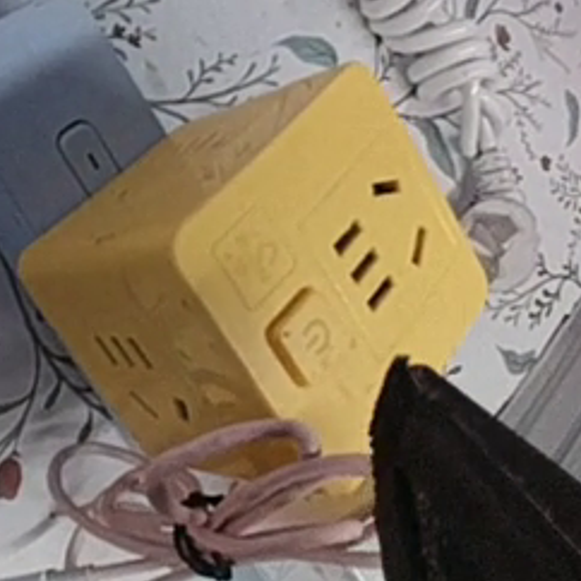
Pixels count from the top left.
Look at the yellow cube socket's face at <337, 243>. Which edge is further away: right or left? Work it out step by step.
Normal (right, down, forward): [0.66, -0.05, -0.75]
Result: The right edge
